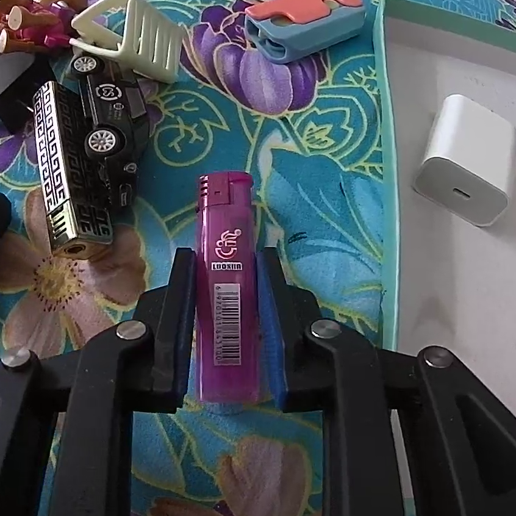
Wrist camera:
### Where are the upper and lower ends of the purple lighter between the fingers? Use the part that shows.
225,171 and 229,403

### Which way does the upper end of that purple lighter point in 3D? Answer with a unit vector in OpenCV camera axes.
(-0.05, -0.96, 0.28)

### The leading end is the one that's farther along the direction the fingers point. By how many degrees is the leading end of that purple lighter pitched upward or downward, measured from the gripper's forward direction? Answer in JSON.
{"direction": "up", "degrees": 44}

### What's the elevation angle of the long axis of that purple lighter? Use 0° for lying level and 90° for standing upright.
0°

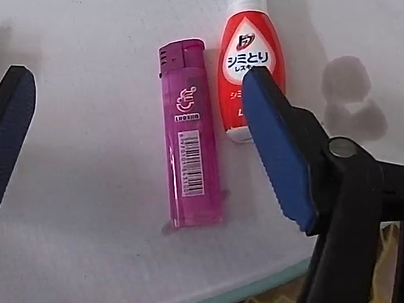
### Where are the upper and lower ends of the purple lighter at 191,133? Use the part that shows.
180,40 and 200,226

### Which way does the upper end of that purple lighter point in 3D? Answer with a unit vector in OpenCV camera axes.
(-0.12, -0.97, 0.22)

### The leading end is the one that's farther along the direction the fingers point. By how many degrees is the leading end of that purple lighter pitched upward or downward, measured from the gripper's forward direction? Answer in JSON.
{"direction": "up", "degrees": 35}

